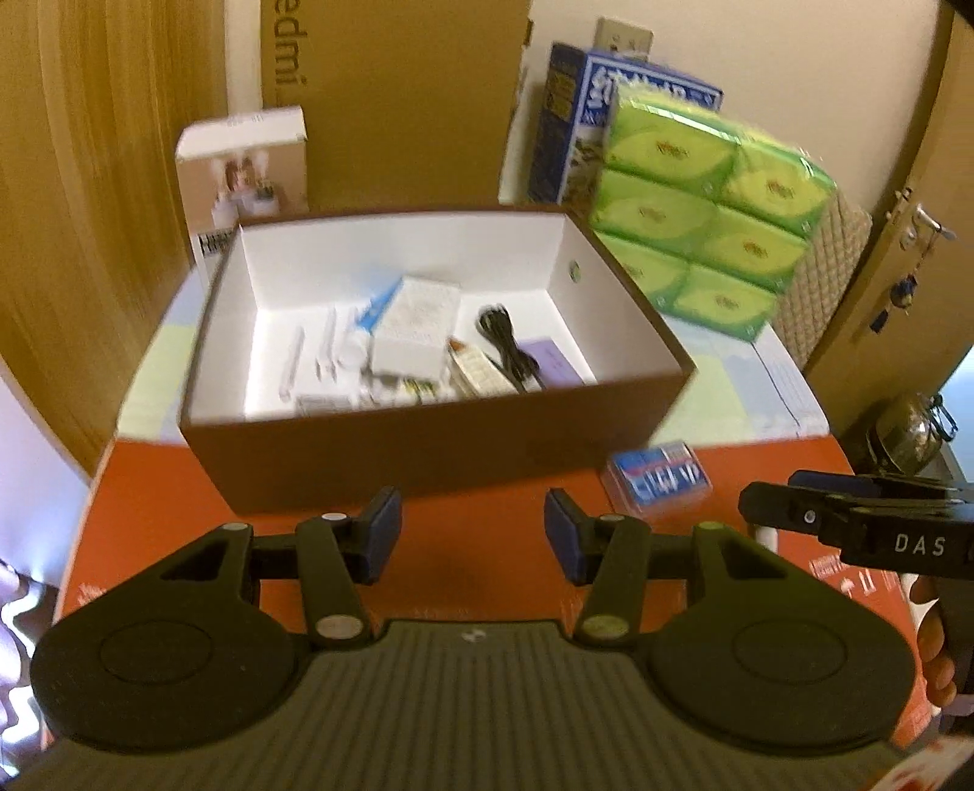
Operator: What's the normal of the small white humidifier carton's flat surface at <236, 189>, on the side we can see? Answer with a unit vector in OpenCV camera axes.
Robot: (0.36, 0.74, -0.57)
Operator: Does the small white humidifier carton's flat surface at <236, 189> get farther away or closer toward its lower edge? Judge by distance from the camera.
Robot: farther away
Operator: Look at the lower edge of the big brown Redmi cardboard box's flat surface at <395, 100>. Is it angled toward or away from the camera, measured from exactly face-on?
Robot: away from the camera
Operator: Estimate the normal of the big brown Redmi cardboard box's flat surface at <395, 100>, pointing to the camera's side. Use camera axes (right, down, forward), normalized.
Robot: (-0.04, 0.75, -0.66)
